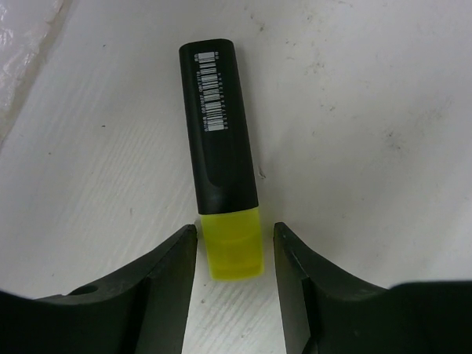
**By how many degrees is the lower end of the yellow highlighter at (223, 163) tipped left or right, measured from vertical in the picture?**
right by 8 degrees

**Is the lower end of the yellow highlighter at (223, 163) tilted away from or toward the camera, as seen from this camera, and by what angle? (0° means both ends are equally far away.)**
toward by 5 degrees

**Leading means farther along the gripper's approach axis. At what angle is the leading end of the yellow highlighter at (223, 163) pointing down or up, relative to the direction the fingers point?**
up by 42 degrees

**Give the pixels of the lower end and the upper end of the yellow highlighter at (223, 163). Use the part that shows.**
(239, 279) and (206, 40)

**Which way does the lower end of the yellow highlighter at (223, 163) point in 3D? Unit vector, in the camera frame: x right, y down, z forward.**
[0.14, 0.99, -0.02]

